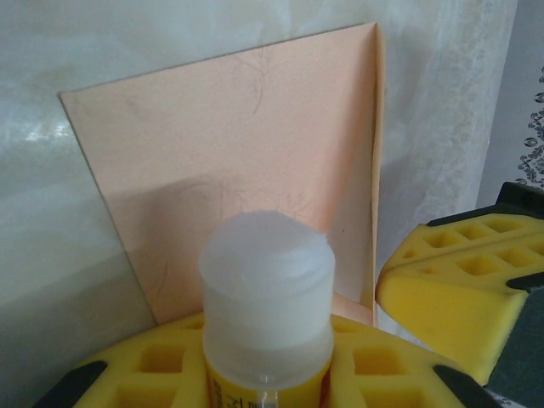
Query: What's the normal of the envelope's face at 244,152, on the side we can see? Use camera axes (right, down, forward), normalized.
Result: (0.76, 0.18, -0.62)
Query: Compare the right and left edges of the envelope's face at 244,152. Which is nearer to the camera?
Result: the left edge
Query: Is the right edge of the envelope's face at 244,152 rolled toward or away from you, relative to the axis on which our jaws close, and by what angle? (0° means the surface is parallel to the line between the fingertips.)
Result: away from me by 49 degrees
